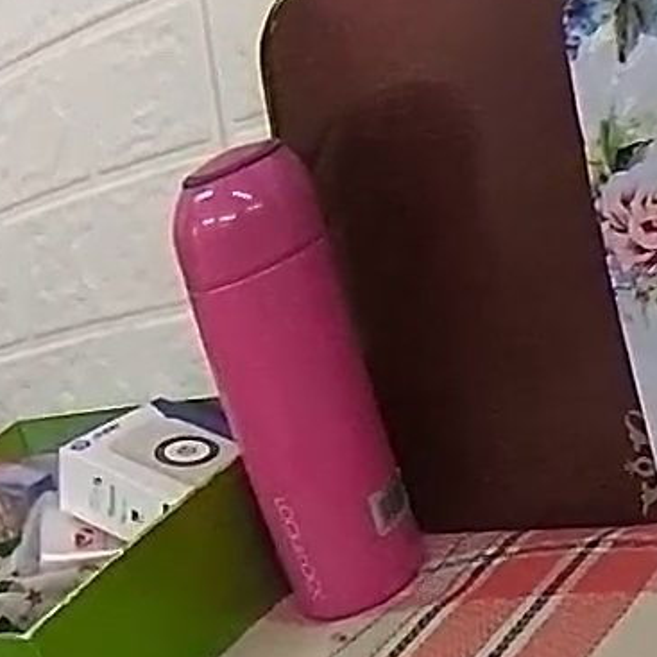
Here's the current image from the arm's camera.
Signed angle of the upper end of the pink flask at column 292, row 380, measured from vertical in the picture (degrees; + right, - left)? -16
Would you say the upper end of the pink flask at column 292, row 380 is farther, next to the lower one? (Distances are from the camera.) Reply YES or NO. NO
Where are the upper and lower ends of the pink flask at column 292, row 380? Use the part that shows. column 233, row 148 and column 369, row 609
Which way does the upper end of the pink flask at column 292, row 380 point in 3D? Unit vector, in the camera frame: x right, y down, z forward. x=-0.31, y=-0.92, z=-0.24
